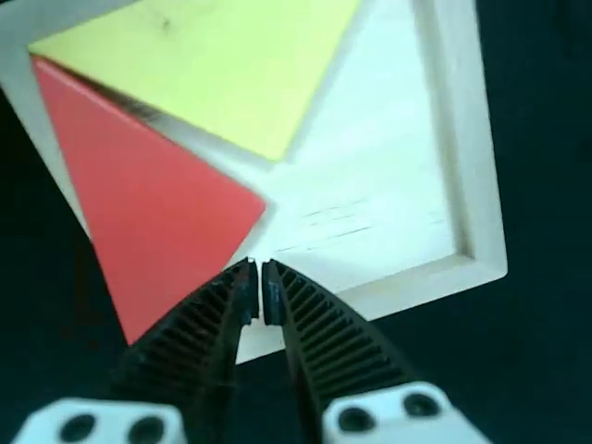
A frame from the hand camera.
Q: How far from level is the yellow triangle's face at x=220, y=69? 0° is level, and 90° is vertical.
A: 2 degrees
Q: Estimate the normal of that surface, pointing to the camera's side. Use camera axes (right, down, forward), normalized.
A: x=0.12, y=0.36, z=-0.92
